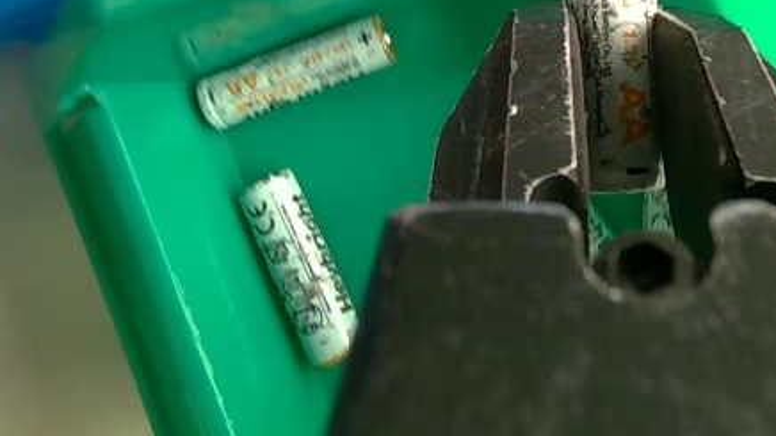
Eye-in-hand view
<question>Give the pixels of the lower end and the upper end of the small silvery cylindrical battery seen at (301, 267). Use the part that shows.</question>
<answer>(344, 359) and (261, 179)</answer>
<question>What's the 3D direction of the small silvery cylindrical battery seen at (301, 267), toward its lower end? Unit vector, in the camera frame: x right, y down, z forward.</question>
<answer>(0.43, 0.89, 0.18)</answer>
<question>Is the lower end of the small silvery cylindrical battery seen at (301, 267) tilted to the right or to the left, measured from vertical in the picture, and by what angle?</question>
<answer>25 degrees right</answer>
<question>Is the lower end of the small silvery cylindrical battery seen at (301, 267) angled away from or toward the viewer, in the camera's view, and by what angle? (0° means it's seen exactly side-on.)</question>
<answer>11 degrees away</answer>
